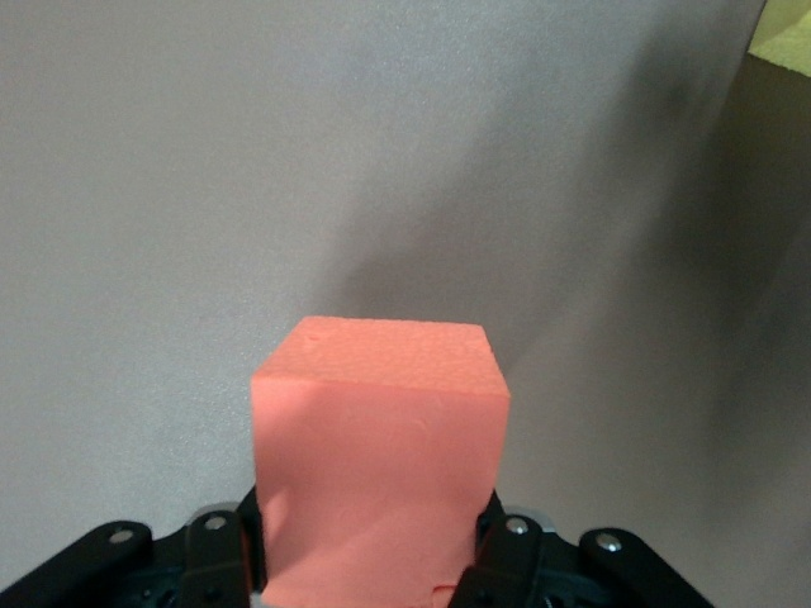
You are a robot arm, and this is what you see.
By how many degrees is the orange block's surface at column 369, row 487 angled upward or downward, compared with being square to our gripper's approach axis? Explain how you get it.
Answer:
Normal (right, down, forward): x=0.01, y=0.25, z=-0.97
Fingers: x=0.01, y=-0.08, z=1.00
Result: 10° downward
